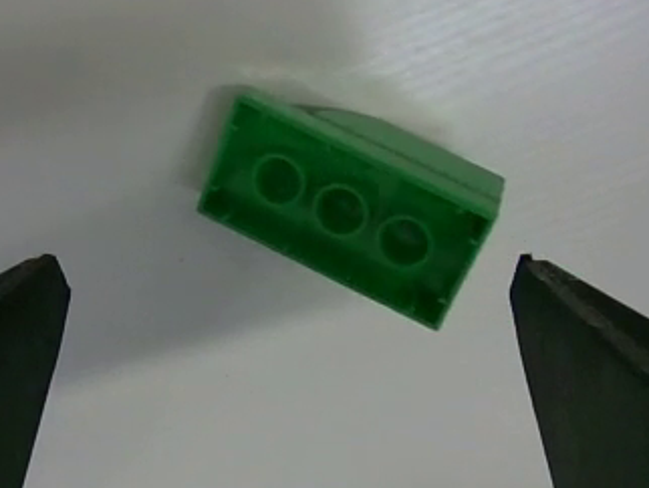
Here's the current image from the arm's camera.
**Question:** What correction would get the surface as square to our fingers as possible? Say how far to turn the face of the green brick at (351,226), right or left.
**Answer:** Turn it 15 degrees right.

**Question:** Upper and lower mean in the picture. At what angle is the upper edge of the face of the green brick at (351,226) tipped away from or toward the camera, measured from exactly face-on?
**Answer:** 17 degrees toward the camera.

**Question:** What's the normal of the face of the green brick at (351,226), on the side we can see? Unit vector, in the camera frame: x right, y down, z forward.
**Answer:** [-0.20, 0.31, -0.93]

